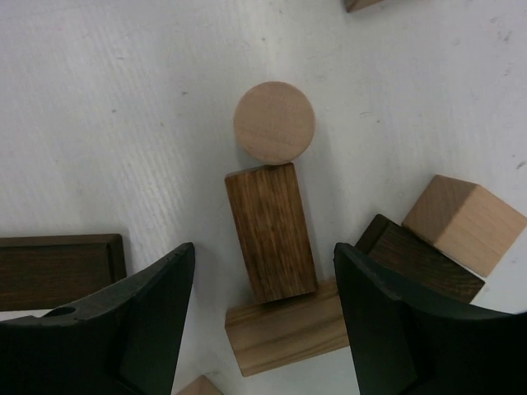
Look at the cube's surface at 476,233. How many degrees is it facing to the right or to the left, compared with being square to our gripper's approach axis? 3° right
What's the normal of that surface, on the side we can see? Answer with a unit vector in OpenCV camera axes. x=0.02, y=0.21, z=-0.98
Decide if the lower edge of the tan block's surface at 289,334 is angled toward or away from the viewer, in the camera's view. away
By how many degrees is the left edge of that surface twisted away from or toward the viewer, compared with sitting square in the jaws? 2° toward
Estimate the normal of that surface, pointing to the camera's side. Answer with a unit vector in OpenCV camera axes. x=0.01, y=0.17, z=-0.99
